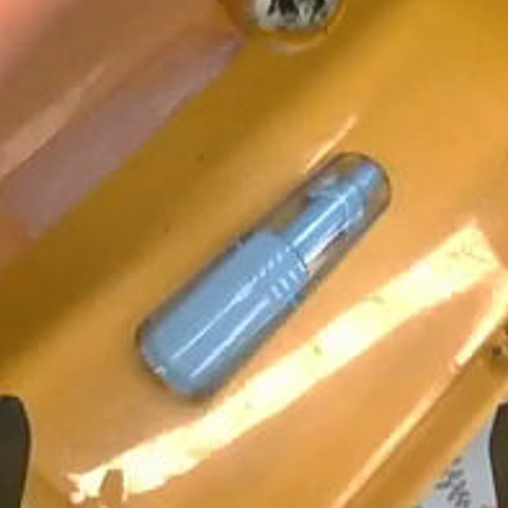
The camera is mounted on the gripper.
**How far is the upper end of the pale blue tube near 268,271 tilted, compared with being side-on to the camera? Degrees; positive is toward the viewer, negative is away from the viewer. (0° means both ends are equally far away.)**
-16

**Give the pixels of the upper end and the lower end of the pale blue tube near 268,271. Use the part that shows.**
374,163 and 163,380

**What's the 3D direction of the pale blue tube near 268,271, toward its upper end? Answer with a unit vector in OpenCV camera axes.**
[0.67, -0.68, 0.28]

